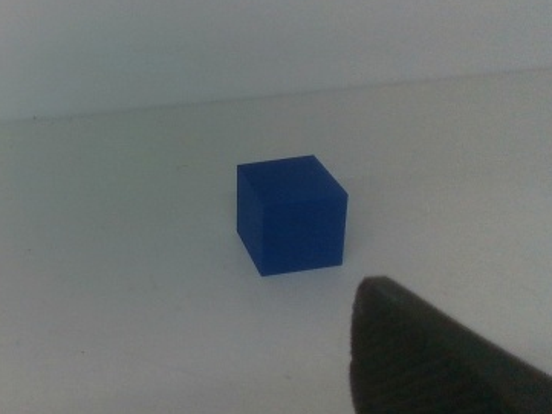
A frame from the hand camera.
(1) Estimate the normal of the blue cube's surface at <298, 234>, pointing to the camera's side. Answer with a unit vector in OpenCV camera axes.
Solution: [0.29, 0.56, -0.77]
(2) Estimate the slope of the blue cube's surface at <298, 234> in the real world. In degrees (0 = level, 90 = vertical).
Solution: 88°
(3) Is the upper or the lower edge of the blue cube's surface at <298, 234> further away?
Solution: the lower edge
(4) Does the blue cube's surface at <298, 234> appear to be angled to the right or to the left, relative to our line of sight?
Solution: to the right
